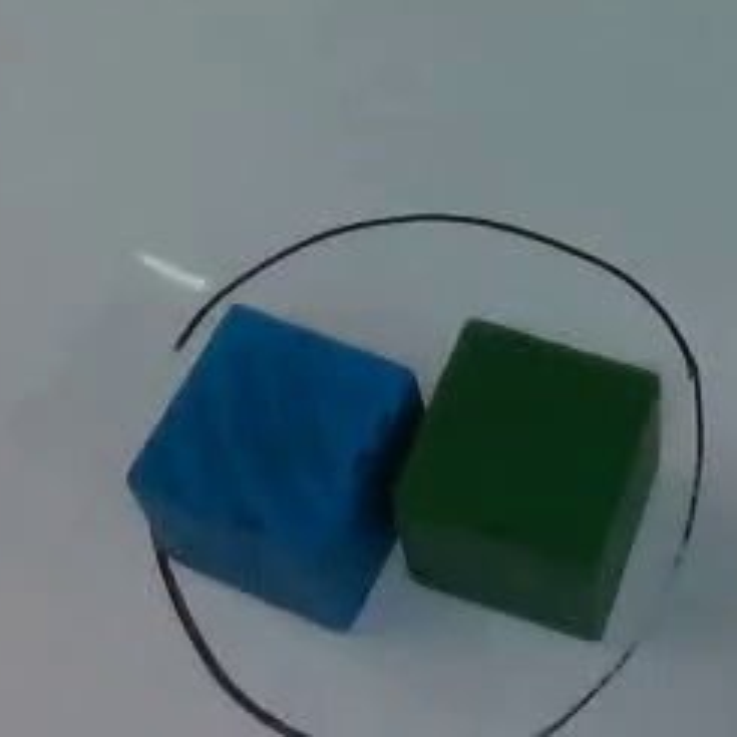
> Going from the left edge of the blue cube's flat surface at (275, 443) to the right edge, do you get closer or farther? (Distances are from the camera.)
Closer
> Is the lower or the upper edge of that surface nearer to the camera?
Lower
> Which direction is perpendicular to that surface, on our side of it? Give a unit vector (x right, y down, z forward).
(-0.15, -0.43, -0.89)
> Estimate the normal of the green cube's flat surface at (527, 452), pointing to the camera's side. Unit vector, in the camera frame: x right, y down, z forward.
(-0.13, -0.42, -0.90)
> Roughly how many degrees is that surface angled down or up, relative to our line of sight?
Up by 23 deg
